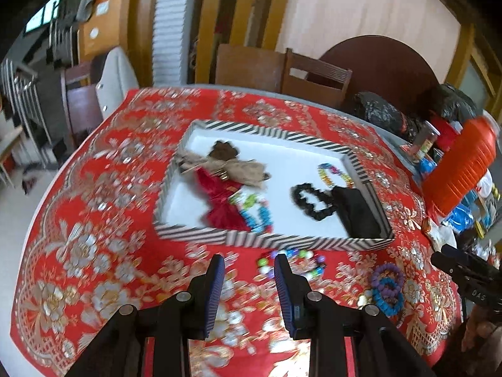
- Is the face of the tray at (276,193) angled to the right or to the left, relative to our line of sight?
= right
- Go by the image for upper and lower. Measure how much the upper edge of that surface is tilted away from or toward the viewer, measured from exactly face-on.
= 42° away
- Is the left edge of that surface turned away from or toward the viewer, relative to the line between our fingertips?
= toward
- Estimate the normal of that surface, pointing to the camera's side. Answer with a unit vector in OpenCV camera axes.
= [0.18, -0.66, -0.73]
